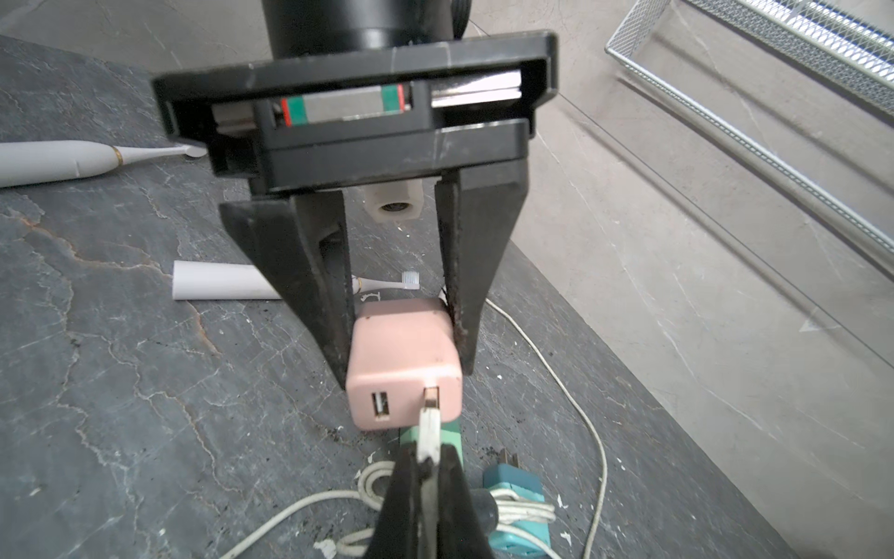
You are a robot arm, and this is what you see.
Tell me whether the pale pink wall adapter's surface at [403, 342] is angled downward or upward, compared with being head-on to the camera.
Upward.

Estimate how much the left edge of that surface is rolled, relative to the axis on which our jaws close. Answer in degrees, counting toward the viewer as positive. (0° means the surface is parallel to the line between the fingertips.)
-2

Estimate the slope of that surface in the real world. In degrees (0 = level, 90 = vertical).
33°.

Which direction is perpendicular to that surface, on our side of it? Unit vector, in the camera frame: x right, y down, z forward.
(-0.01, -0.80, -0.59)

